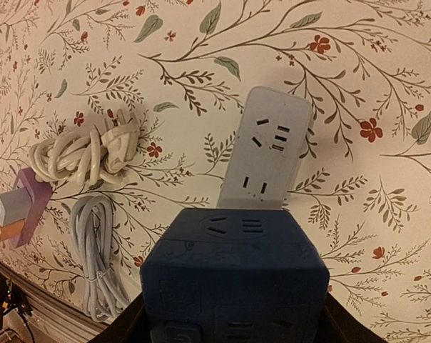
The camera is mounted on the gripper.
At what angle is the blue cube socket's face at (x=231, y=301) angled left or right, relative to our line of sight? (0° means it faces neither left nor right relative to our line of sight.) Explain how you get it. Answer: Normal (right, down, forward): [-0.08, 0.07, -0.99]
Result: Left by 1°
